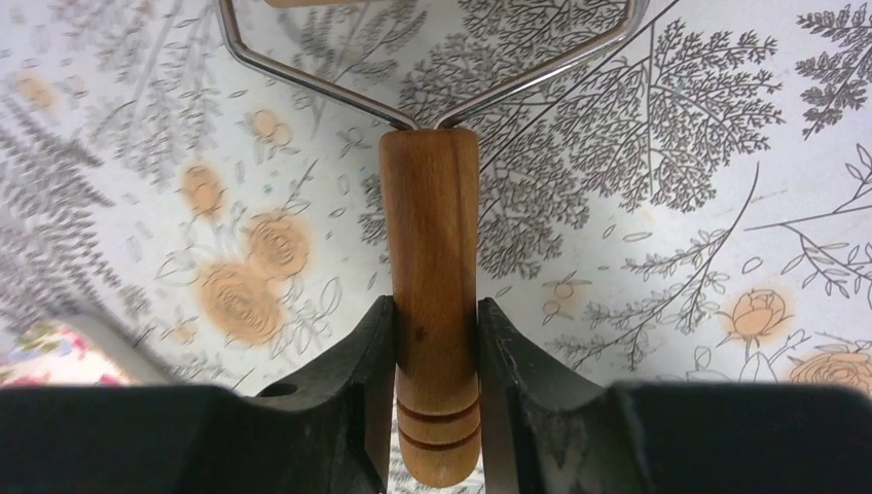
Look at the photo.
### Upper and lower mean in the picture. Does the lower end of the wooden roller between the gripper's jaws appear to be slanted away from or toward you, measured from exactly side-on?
Away

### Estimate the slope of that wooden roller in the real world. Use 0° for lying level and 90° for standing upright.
10°

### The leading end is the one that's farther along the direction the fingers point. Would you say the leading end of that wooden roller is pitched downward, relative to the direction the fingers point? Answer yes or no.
No

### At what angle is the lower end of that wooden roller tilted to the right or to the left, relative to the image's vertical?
2° right

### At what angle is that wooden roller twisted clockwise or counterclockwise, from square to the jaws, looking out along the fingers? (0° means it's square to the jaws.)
1° CCW

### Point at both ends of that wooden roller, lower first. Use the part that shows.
(x=438, y=486) and (x=428, y=130)

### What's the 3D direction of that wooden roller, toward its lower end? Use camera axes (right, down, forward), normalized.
(0.03, 0.97, 0.24)

